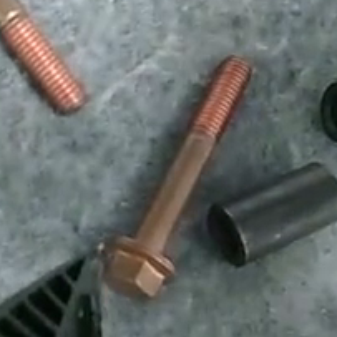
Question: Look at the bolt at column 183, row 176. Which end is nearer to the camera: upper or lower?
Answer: Lower

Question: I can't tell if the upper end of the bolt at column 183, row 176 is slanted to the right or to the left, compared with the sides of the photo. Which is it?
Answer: Right

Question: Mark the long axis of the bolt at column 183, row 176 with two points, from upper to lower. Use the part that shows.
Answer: column 242, row 59 and column 124, row 293

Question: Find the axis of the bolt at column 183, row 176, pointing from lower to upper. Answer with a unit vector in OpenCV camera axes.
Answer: (0.41, -0.80, 0.45)

